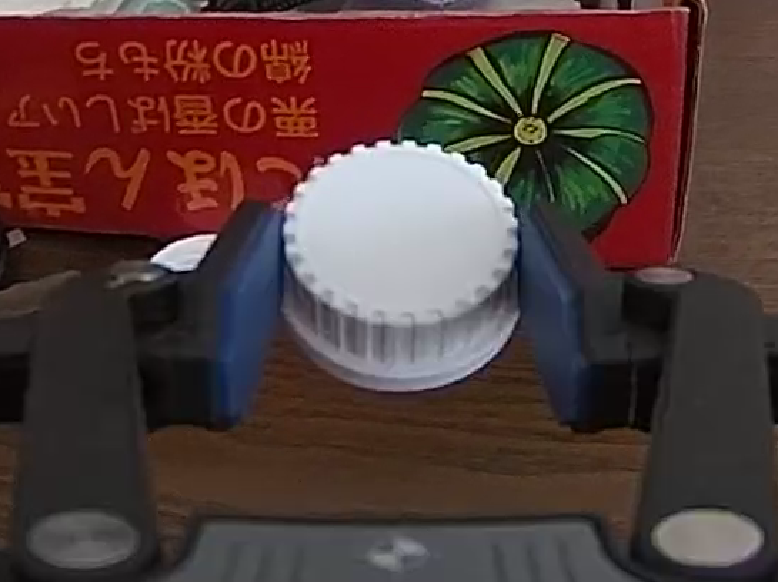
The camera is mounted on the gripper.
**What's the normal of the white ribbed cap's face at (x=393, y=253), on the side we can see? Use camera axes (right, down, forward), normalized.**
[-0.01, -0.54, -0.84]

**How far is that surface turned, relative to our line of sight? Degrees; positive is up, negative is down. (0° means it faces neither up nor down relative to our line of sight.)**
35

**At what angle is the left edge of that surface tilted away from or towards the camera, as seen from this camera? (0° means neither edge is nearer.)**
Away by 1°.

